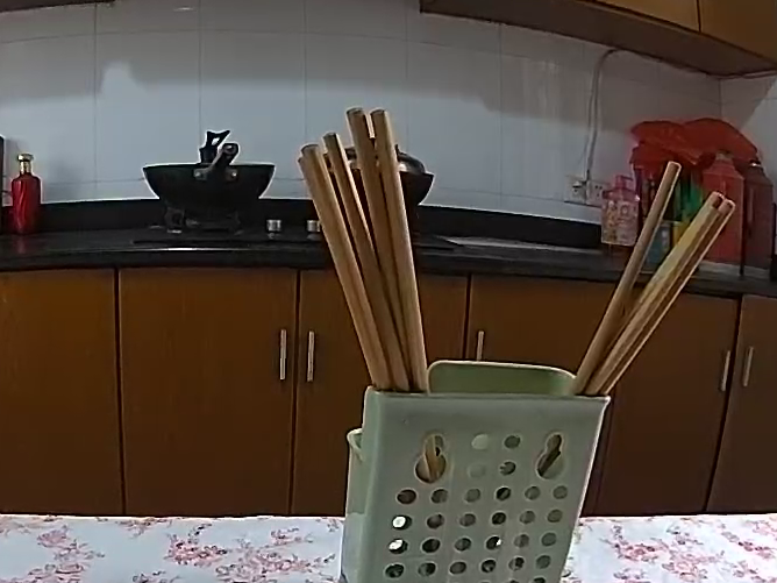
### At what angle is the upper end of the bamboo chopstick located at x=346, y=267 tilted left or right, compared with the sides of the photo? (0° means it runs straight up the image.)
18° left.

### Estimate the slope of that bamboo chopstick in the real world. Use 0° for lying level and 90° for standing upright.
62°.

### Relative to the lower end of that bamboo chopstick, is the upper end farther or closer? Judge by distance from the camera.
Closer.

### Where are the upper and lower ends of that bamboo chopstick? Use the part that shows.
x=305, y=145 and x=383, y=390

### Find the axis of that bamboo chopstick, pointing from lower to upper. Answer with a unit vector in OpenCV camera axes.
[-0.23, -0.86, -0.46]

